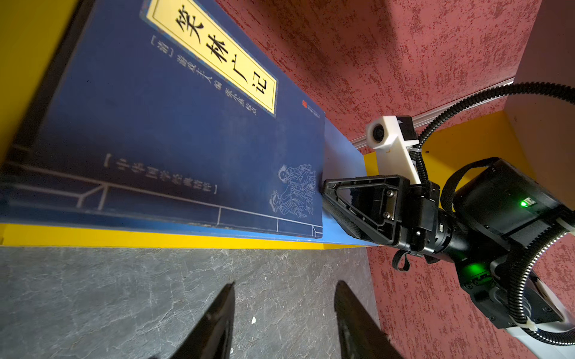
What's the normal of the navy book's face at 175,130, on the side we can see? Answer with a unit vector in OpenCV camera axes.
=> x=0.78, y=-0.18, z=-0.60
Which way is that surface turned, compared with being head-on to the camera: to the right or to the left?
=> Right
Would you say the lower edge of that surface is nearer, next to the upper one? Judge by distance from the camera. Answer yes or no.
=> Yes
